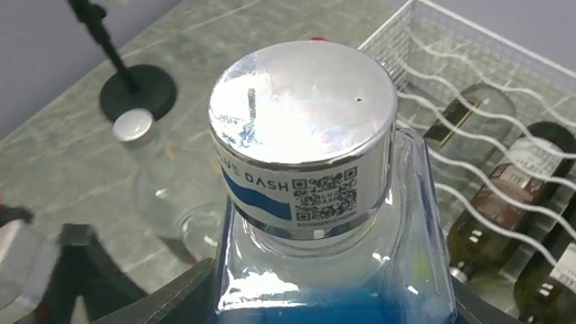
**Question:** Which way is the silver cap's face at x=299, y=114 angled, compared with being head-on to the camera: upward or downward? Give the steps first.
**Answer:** Normal (right, down, forward): [-0.13, -0.62, -0.78]
Result: Up

